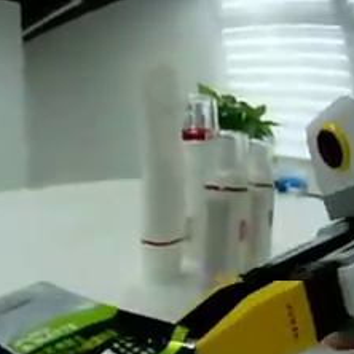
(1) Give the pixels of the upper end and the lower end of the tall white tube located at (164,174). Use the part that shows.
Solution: (159,66) and (161,283)
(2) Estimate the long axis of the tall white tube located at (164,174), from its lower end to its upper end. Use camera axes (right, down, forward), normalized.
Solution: x=0.02, y=-1.00, z=-0.05
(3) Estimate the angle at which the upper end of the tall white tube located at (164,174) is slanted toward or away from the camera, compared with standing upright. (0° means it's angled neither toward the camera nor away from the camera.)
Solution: 1° away
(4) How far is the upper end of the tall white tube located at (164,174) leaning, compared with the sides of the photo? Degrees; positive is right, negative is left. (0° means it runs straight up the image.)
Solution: 0
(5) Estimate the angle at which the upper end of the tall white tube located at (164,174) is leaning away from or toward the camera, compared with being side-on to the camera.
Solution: 3° toward
